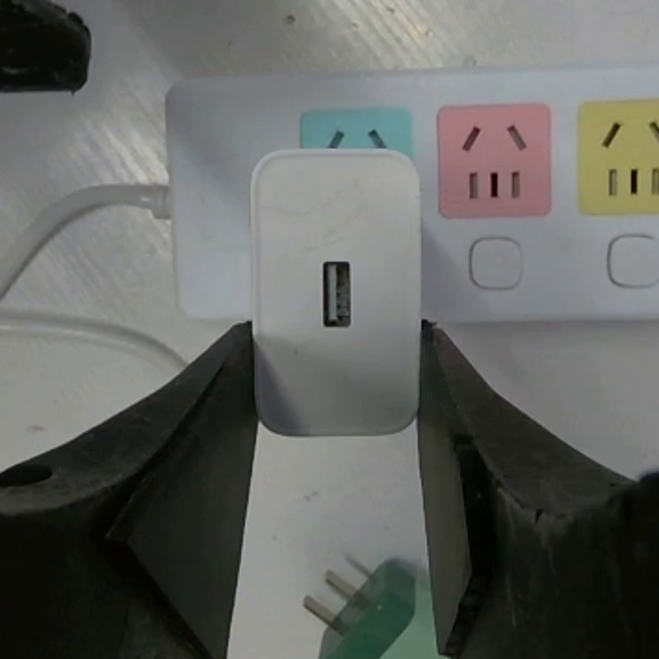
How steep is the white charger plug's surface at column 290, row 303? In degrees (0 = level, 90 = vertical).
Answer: 7°
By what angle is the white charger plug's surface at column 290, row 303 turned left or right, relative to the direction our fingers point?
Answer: 3° right
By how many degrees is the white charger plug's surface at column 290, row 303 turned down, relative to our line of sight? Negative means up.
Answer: 11
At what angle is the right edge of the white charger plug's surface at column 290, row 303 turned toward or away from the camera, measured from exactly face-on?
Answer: 4° toward
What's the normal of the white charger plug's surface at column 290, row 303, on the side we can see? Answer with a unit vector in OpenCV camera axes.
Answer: [-0.02, 0.22, -0.98]
